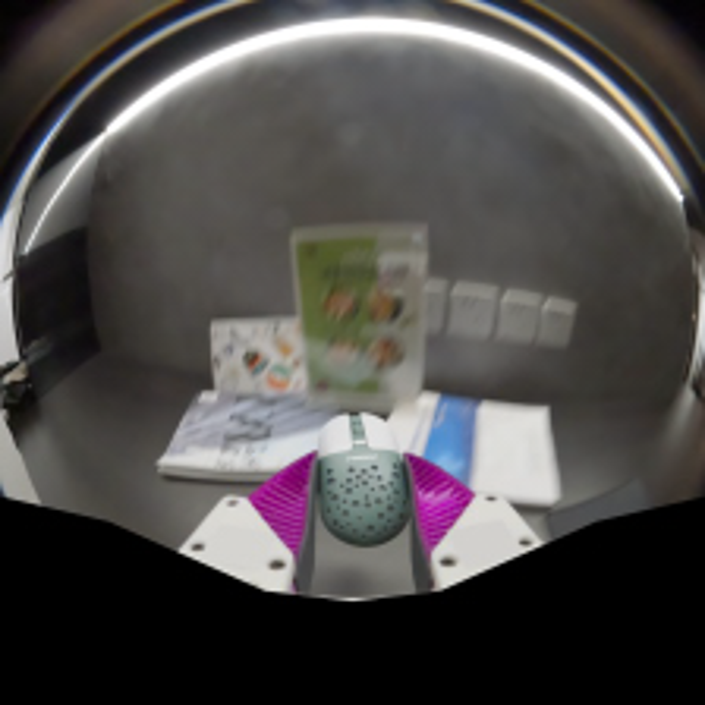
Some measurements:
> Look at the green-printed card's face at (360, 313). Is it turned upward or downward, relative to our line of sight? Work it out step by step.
Normal (right, down, forward): x=-0.16, y=0.38, z=-0.91
Result: Down
